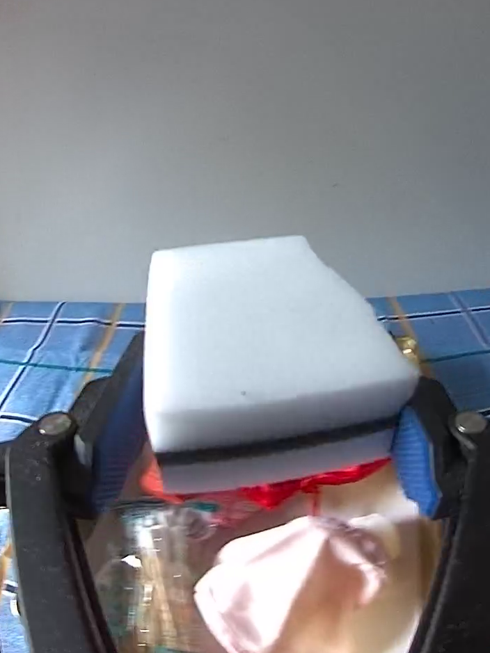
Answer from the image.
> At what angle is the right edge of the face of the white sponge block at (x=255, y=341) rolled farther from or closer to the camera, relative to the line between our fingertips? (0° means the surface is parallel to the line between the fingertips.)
2 degrees closer
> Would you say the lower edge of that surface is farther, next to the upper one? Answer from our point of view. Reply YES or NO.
NO
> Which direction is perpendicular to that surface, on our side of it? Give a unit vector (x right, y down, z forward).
[-0.04, -0.82, -0.57]
